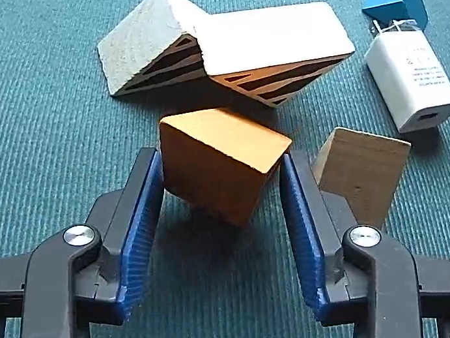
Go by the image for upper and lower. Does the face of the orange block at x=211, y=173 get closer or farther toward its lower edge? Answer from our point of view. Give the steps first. Normal (right, down, forward): [-0.46, 0.69, -0.56]
Result: farther
